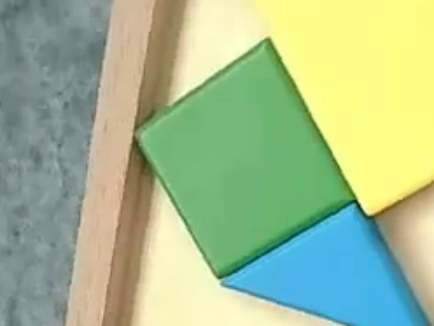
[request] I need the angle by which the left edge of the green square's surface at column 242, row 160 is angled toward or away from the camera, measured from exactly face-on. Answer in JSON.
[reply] {"direction": "away", "degrees": 22}
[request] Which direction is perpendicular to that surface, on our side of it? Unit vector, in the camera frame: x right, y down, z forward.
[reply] x=-0.40, y=0.05, z=-0.92
